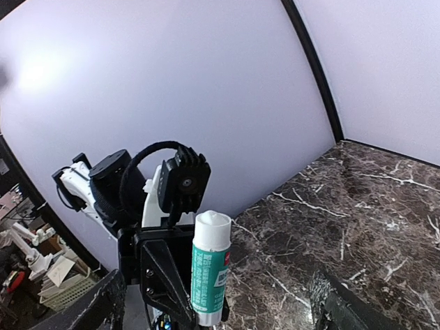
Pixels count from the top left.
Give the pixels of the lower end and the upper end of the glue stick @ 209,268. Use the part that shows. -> 204,326 and 215,211
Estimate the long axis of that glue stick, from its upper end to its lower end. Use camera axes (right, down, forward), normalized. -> (-0.09, 0.99, 0.14)
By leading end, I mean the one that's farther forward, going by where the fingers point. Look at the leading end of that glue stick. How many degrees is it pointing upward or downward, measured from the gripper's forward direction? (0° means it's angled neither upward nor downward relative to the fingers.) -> 72° up
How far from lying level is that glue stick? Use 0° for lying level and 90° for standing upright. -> 54°
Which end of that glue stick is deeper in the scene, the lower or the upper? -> lower
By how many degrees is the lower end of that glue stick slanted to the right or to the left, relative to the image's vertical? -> 6° left
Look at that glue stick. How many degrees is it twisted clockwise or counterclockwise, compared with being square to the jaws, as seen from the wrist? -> 6° CW
